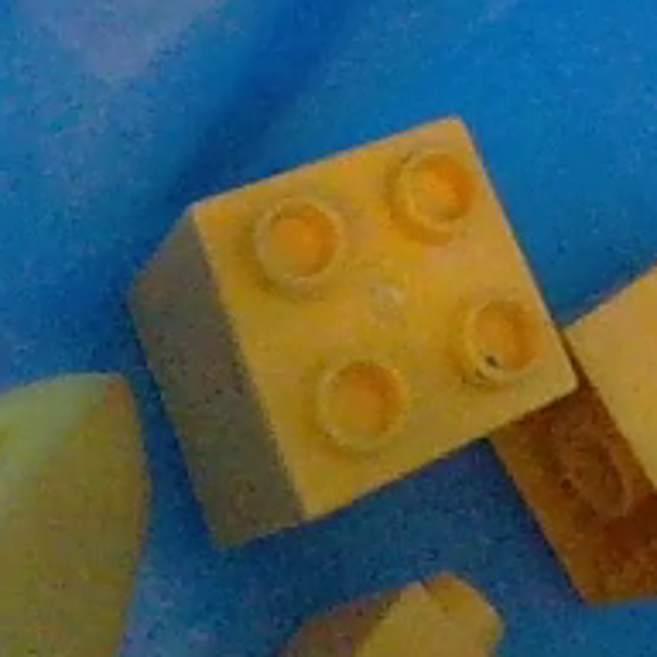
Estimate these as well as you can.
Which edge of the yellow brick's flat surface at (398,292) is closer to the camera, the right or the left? left
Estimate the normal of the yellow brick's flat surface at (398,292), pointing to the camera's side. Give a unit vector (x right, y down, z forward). (0.24, -0.15, -0.96)
